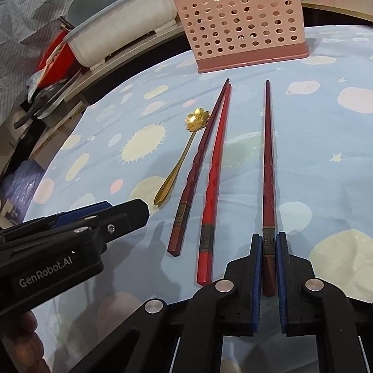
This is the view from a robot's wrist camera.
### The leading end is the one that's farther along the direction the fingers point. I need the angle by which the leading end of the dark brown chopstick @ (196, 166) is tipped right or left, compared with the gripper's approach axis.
Right by 1 deg

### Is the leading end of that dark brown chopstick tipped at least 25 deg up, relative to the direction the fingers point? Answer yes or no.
Yes

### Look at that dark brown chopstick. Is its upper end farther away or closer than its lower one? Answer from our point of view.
Farther away

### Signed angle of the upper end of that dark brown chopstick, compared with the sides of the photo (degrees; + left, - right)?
-17

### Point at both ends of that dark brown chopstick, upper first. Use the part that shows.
(228, 78) and (172, 256)

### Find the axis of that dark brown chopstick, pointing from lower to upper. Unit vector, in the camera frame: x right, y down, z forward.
[0.24, -0.78, 0.57]

